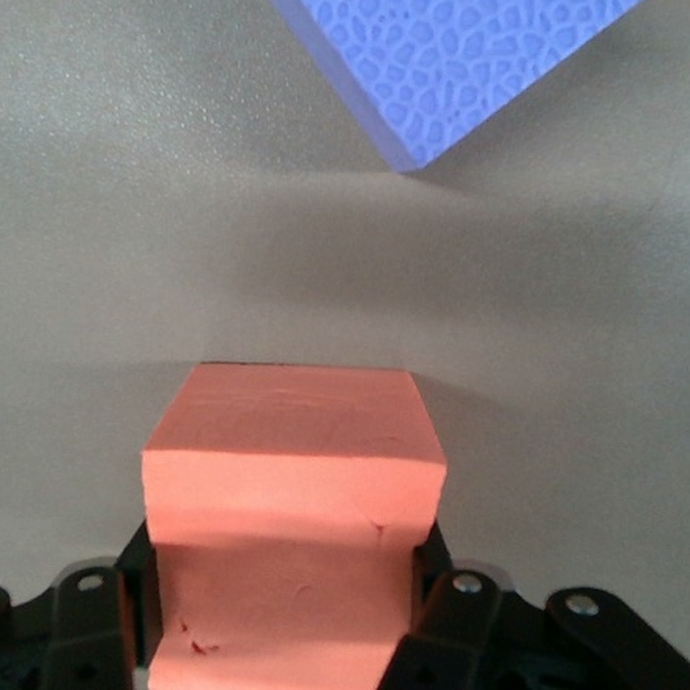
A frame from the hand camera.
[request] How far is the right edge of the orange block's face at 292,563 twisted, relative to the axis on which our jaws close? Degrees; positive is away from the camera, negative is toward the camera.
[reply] 1
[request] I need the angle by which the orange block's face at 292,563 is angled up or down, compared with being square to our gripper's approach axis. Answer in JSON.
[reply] {"direction": "down", "degrees": 10}
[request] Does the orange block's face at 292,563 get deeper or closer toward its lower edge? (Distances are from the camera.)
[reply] Deeper.
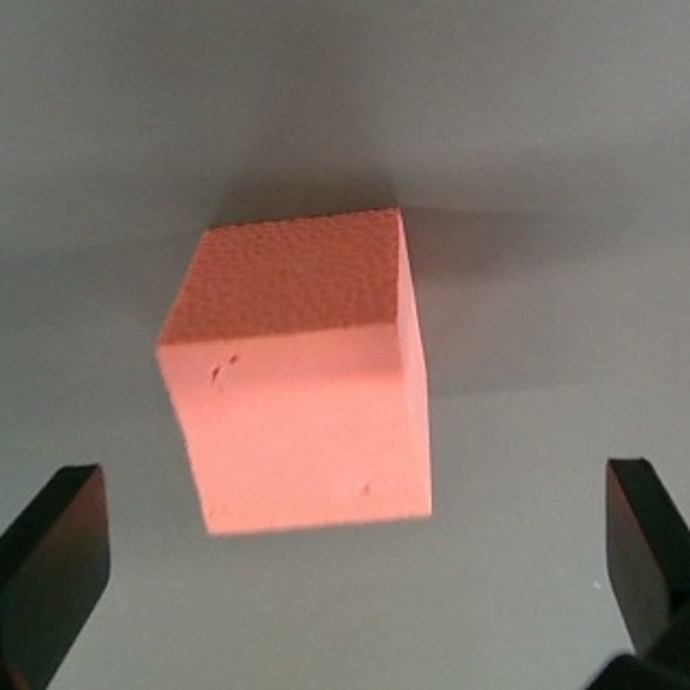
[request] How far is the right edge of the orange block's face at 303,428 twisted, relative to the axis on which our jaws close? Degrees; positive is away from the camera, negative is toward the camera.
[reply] 0
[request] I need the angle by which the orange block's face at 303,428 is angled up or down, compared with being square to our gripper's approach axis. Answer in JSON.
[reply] {"direction": "down", "degrees": 16}
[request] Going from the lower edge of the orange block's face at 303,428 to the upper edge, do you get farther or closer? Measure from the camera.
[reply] Closer.
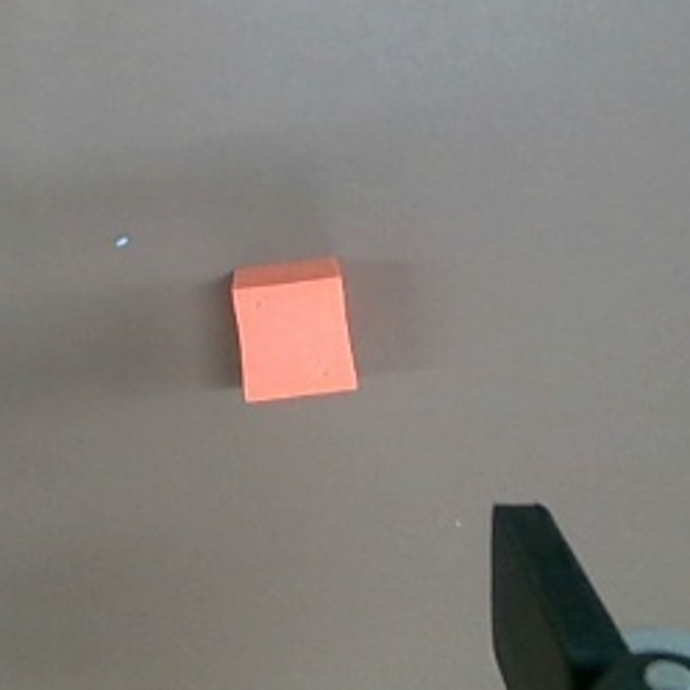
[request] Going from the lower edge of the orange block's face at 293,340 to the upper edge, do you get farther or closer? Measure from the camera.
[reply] Closer.
